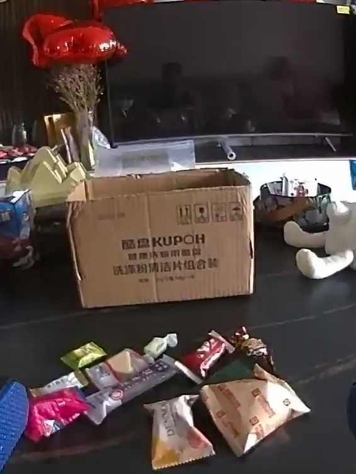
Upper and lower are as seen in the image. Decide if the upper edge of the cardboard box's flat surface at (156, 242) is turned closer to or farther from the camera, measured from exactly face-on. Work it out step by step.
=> Normal (right, down, forward): x=0.05, y=0.37, z=-0.93
Result: Closer.
